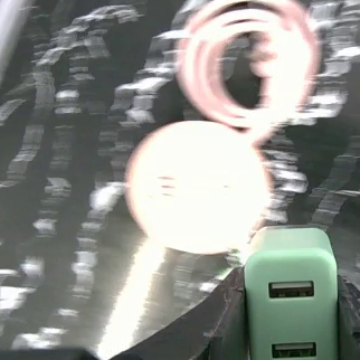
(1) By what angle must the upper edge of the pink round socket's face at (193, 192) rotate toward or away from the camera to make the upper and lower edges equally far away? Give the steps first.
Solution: Normal (right, down, forward): x=-0.09, y=-0.16, z=-0.98
Result: turn it 8° toward the camera
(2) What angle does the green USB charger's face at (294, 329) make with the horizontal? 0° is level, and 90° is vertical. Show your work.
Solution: Normal (right, down, forward): x=-0.26, y=-0.03, z=-0.96
Up: x=-0.13, y=-0.09, z=-0.99
Result: 9°
